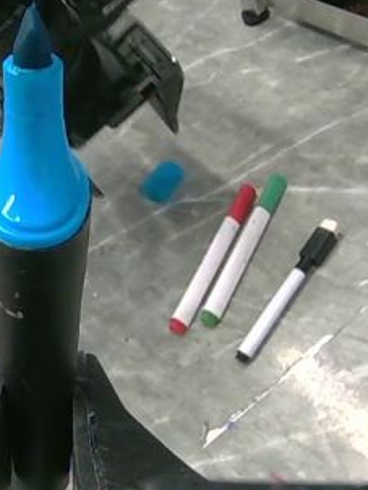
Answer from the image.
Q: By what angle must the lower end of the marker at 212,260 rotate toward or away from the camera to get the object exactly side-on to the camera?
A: turn it 22 deg away from the camera
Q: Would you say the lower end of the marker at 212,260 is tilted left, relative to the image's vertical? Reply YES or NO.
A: YES
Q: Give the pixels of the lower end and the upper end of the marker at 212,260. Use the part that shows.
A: 174,332 and 252,186
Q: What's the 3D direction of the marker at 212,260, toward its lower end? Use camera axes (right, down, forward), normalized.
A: x=-0.44, y=0.82, z=-0.36
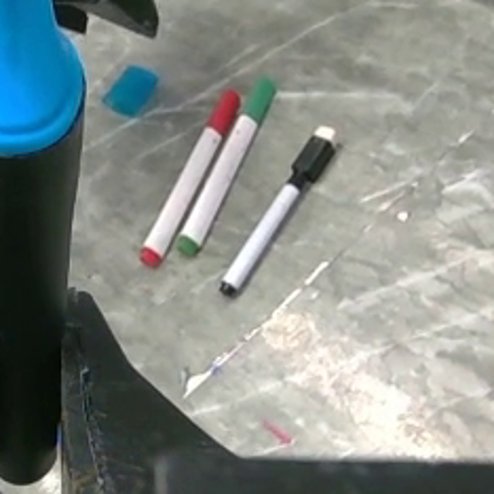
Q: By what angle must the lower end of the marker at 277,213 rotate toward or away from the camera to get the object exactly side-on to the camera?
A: turn it 19 deg away from the camera
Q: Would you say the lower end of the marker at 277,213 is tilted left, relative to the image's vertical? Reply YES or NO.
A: YES
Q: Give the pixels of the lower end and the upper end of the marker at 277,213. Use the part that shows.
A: 223,293 and 333,130
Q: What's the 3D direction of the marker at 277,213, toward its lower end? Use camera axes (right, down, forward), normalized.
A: x=-0.54, y=0.80, z=-0.27
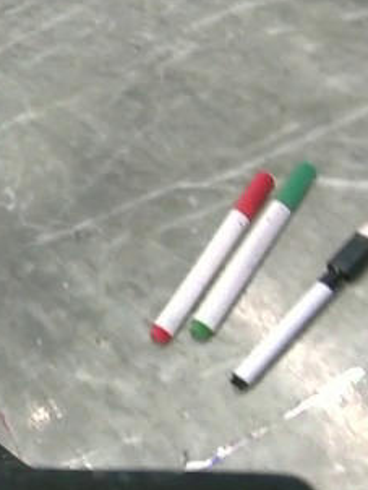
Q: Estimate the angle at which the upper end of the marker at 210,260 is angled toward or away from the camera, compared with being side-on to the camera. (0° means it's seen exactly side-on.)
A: 19 deg away
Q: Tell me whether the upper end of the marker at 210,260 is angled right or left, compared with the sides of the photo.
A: right
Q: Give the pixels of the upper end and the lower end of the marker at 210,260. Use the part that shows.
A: 268,173 and 156,341
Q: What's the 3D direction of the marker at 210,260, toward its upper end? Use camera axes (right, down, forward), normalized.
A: x=0.49, y=-0.81, z=0.33
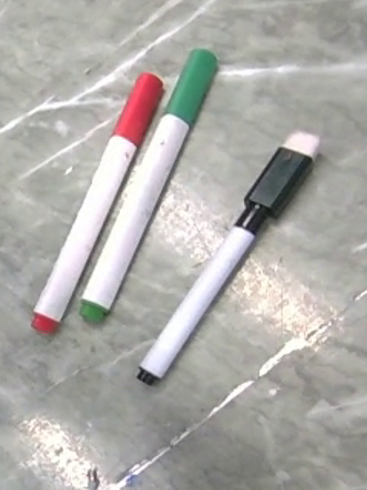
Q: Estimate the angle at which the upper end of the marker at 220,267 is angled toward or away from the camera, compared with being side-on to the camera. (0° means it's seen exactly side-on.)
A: 8 deg away
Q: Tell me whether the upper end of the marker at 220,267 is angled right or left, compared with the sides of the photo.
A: right
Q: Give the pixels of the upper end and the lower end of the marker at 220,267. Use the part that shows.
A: 311,134 and 143,381
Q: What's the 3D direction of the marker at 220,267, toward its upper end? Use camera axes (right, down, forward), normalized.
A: x=0.50, y=-0.85, z=0.14
